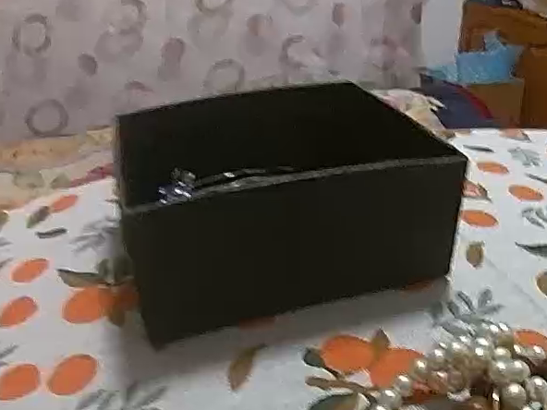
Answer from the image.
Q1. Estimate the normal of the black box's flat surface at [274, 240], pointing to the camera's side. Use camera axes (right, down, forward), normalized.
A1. [0.27, 0.43, -0.86]

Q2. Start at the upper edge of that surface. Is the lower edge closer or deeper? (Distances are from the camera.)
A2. Deeper.

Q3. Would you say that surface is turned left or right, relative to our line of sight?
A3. Right.

